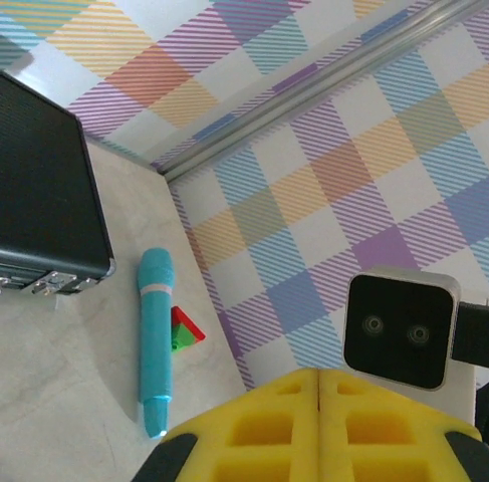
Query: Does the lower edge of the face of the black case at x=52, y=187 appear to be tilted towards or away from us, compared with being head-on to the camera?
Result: towards us
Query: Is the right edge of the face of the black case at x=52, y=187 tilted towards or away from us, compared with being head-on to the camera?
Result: away from us
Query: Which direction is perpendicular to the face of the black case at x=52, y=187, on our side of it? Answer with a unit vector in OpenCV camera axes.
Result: [0.84, -0.44, -0.33]
